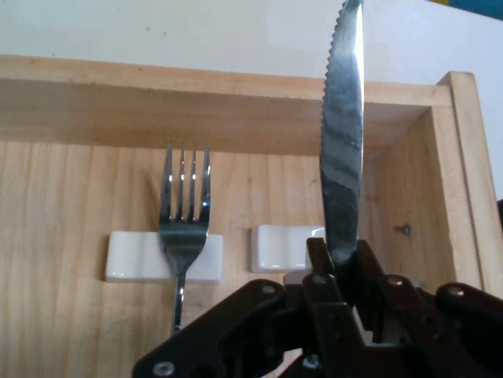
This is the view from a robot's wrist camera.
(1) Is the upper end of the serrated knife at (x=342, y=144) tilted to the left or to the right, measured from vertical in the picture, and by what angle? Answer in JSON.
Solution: {"direction": "right", "degrees": 1}
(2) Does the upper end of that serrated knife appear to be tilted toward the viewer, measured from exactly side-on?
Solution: yep
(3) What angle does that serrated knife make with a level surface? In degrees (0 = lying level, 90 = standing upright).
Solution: 35°
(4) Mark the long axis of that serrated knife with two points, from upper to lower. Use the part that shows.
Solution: (x=346, y=0) and (x=340, y=279)
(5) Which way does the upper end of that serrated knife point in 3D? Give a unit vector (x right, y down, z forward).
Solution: x=-0.03, y=-0.97, z=-0.25
